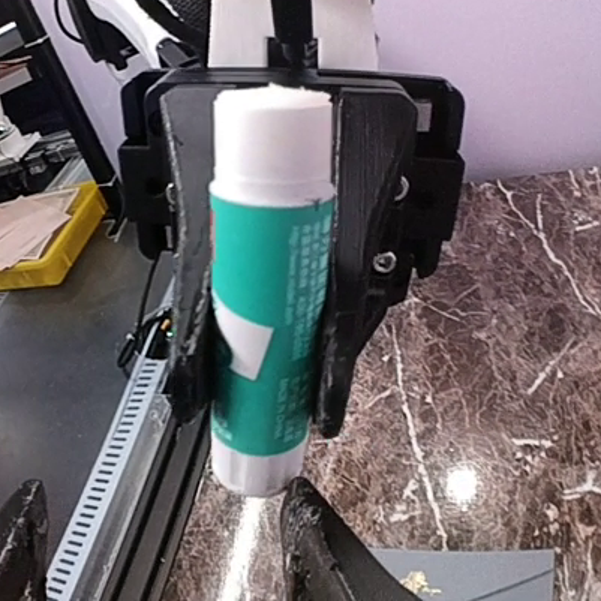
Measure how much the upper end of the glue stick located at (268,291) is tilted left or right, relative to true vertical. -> right by 20°
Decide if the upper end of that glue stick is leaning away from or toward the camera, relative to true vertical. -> away
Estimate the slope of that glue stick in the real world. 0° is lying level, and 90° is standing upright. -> 66°
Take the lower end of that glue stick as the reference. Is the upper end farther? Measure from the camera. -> no
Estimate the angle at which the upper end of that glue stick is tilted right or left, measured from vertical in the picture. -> right by 3°
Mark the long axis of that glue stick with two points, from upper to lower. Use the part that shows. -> (272,86) and (253,496)
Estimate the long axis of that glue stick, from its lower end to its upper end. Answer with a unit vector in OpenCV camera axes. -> (0.06, -0.90, -0.42)
